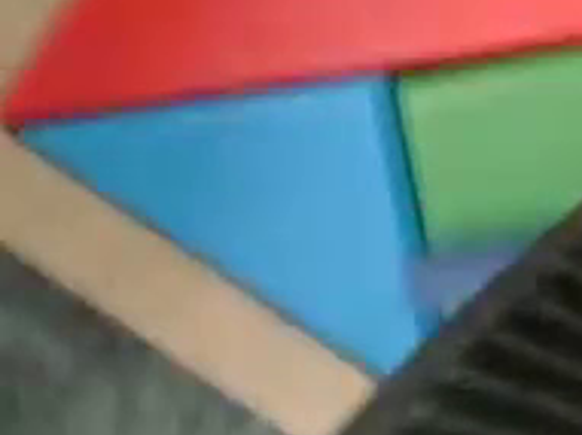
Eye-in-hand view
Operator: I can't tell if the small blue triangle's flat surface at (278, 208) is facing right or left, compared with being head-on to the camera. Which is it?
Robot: left
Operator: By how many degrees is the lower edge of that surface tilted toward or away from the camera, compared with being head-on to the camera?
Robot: 21° away
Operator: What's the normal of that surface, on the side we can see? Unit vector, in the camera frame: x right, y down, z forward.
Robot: (-0.44, 0.33, -0.84)
